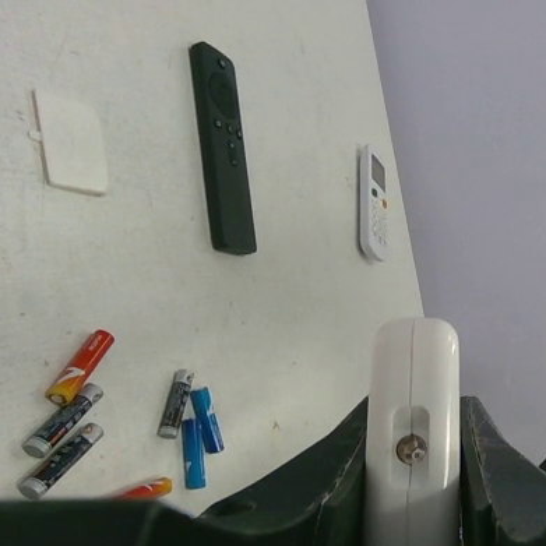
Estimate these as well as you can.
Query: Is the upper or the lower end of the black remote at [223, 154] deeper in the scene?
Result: Upper
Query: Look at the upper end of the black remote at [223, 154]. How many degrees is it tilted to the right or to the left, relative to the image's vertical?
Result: Left by 7 deg
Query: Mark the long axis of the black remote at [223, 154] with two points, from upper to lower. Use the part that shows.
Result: [209, 42] and [236, 254]
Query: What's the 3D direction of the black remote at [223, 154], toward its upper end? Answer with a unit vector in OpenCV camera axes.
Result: [-0.11, -0.98, 0.15]
